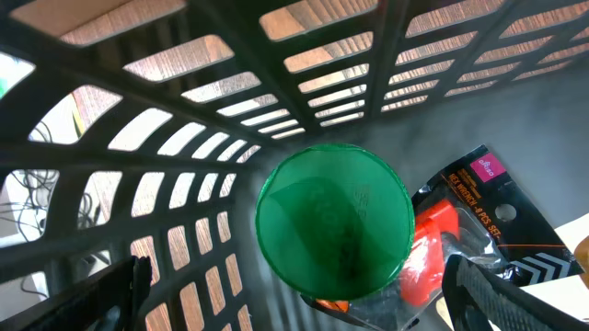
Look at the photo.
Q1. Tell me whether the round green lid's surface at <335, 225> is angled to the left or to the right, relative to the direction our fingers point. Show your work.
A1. Normal (right, down, forward): (-0.21, 0.01, -0.98)
Fingers: (0.00, -0.44, 0.90)
Result: left

